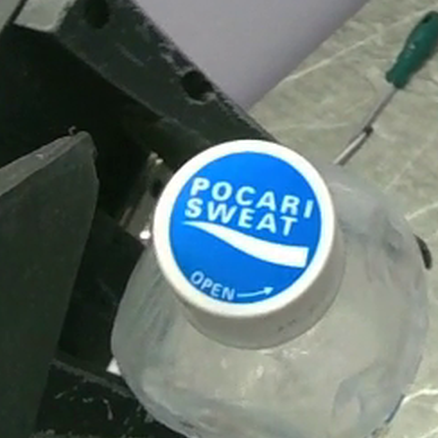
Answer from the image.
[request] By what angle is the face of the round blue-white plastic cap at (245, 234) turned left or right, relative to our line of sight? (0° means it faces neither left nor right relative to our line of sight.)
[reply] 4° left.
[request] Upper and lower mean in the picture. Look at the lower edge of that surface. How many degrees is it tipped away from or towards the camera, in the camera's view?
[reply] 12° towards the camera.
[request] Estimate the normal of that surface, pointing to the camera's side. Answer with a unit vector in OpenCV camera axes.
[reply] x=-0.09, y=-0.23, z=-0.97
